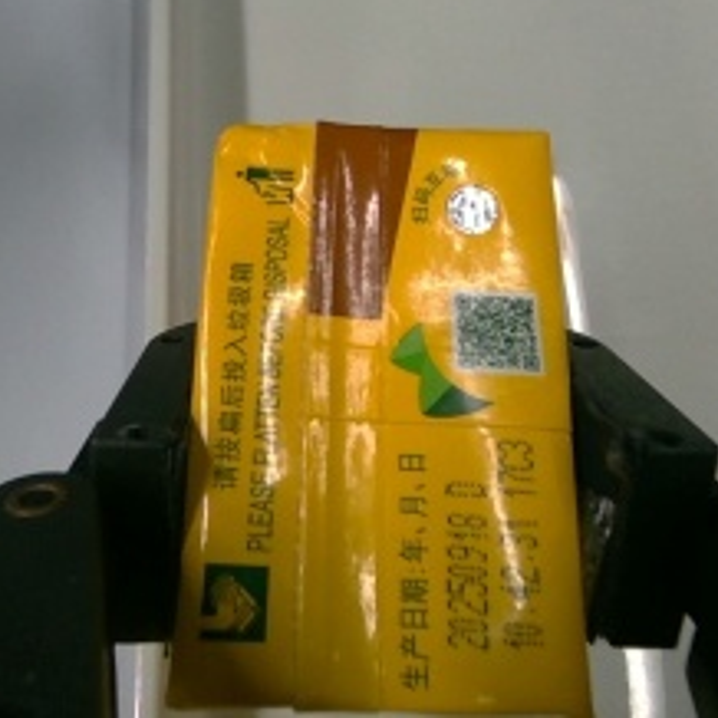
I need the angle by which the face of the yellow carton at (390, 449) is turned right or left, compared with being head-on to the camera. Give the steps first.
Normal (right, down, forward): x=0.07, y=-0.26, z=-0.96
Result: right by 6°
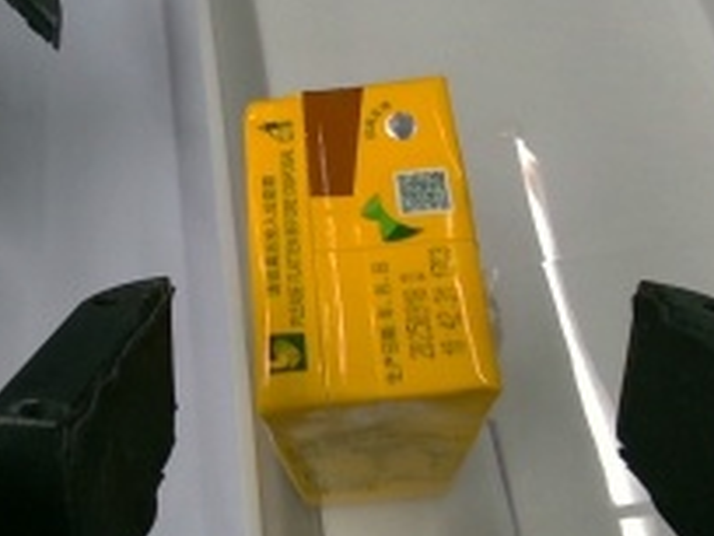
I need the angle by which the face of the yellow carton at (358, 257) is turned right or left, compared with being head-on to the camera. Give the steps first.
Normal (right, down, forward): x=-0.01, y=-0.43, z=-0.90
Result: left by 1°
